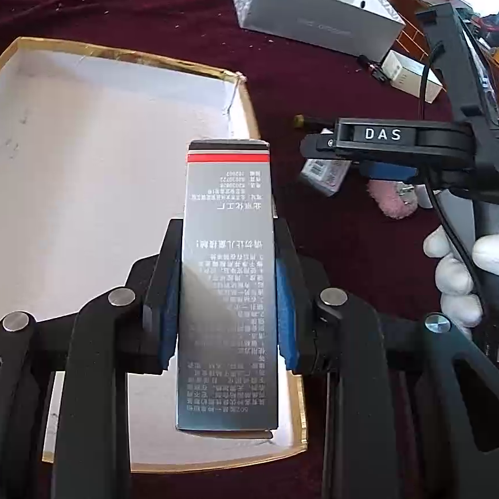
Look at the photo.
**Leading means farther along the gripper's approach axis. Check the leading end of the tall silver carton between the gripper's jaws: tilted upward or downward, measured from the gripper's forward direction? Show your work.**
Ends: upper 229,139; lower 229,434
Axis, lower to upper (right, down, forward): [-0.03, -0.96, 0.28]
Fingers: [-0.08, -0.54, 0.84]
Result: Up.

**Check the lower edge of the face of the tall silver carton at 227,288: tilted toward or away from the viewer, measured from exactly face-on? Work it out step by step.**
Normal (right, down, forward): [0.06, -0.29, -0.96]
Result: Toward.

